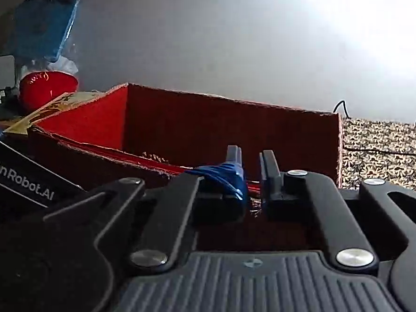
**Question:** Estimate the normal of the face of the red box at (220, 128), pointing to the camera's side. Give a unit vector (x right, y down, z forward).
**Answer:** (-0.34, 0.33, -0.88)

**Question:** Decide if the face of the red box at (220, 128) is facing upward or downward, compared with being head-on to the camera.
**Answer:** downward

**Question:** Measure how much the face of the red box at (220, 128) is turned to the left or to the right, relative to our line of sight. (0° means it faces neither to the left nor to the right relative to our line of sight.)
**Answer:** to the left by 19°

